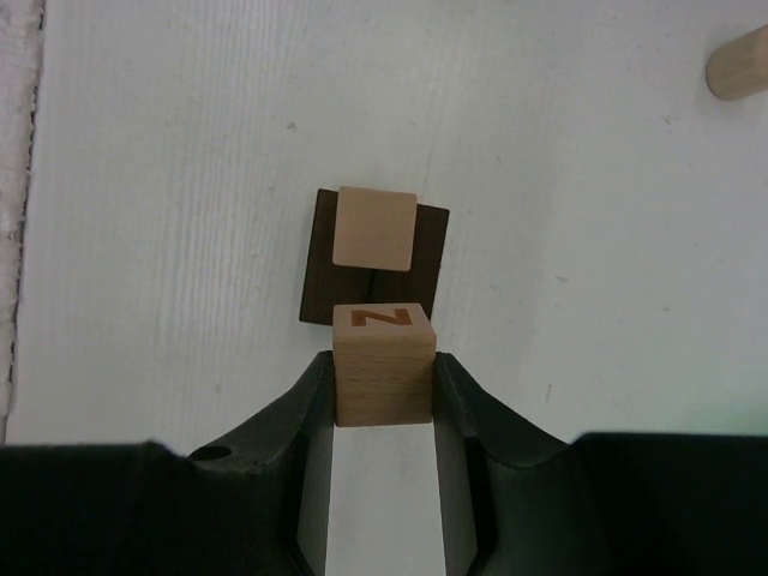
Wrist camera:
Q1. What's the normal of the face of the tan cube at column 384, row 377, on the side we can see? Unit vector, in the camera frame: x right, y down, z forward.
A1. [0.02, 0.25, -0.97]

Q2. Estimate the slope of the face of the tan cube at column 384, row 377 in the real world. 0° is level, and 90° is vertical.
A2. 10 deg

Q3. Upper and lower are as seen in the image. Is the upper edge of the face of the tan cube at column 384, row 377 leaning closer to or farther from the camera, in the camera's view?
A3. Closer to the camera

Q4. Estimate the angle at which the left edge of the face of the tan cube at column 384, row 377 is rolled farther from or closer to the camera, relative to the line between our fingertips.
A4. 2 deg closer to the camera

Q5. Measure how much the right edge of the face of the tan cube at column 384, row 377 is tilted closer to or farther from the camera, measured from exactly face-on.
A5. 1 deg farther from the camera

